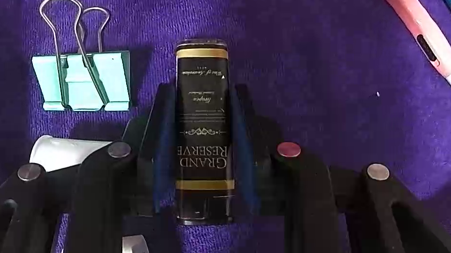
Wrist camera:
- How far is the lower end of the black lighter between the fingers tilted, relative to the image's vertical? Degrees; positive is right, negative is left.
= 2
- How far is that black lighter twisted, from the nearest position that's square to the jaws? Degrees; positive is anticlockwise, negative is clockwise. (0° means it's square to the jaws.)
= 2
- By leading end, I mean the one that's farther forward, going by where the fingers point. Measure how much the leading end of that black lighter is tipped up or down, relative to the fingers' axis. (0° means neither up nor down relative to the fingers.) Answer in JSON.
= {"direction": "up", "degrees": 49}
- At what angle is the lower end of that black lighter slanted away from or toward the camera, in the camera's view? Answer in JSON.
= {"direction": "toward", "degrees": 4}
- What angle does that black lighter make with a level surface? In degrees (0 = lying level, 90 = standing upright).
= 2°.
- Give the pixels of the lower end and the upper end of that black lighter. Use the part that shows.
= (205, 224) and (200, 39)
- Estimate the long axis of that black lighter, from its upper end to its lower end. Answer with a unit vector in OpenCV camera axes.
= (0.05, 1.00, -0.08)
